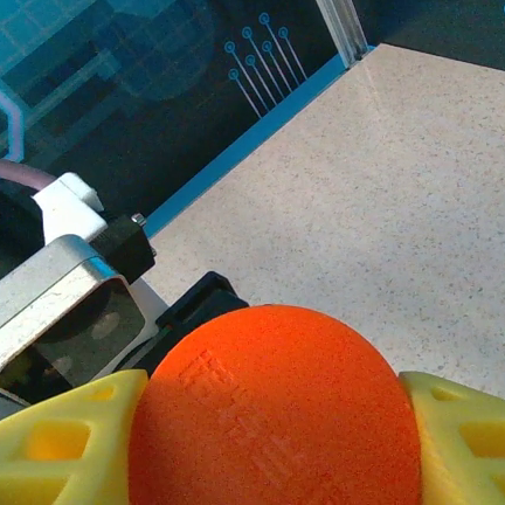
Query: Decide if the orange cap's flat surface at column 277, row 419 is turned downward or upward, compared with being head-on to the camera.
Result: up
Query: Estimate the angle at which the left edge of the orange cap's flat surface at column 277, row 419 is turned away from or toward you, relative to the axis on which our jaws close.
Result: 1° away
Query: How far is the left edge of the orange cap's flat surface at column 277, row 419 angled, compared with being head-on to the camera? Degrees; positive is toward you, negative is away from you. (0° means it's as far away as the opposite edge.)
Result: -1
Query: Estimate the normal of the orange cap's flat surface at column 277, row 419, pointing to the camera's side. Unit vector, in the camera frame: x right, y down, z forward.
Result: x=-0.06, y=-0.51, z=-0.86
